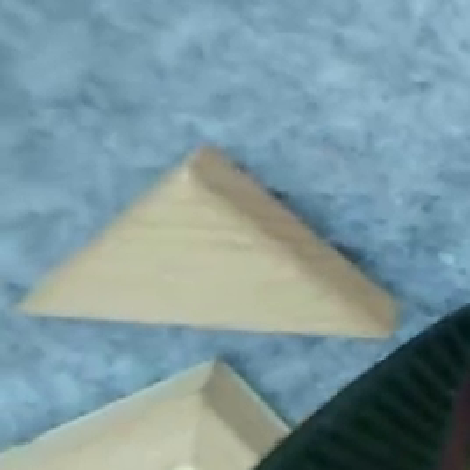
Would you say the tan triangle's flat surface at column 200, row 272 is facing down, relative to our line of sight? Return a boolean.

True

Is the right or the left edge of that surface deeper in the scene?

The left edge

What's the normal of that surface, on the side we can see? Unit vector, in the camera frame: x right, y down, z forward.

[-0.30, 0.55, -0.77]

